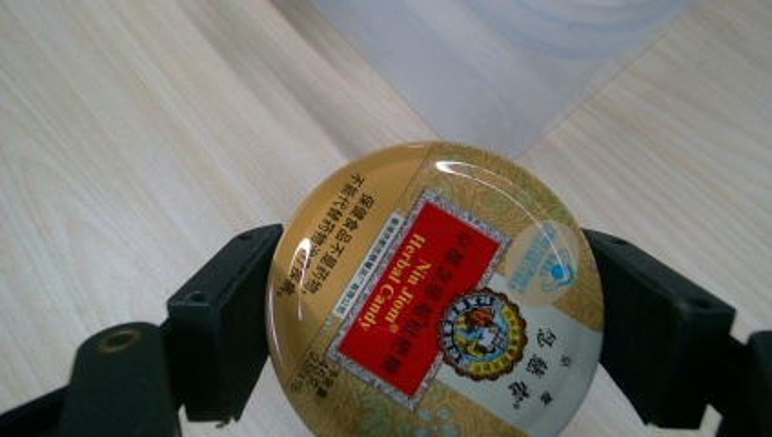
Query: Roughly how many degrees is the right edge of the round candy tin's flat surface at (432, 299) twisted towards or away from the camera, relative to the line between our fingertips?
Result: 1° towards
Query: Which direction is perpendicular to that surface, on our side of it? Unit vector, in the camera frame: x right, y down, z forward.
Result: [0.00, -0.18, -0.98]
